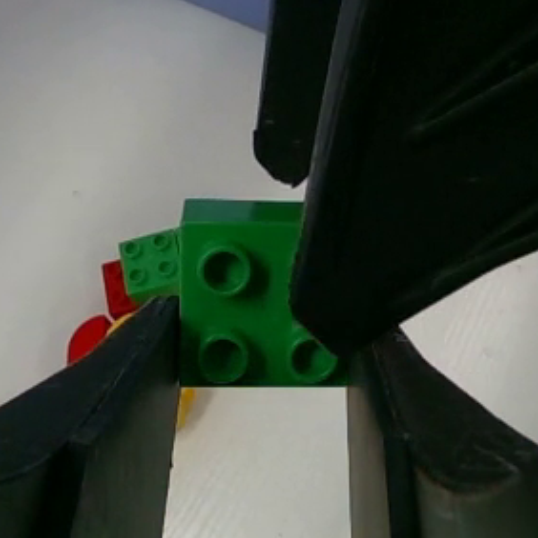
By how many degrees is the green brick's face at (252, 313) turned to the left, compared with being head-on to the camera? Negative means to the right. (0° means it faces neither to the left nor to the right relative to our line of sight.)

0

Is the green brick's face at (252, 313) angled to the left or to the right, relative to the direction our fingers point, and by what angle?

right by 3 degrees

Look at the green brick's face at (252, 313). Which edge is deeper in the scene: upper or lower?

lower

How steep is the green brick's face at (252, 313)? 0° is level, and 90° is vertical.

37 degrees

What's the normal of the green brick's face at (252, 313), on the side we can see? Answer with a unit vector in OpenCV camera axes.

x=0.02, y=0.23, z=-0.97

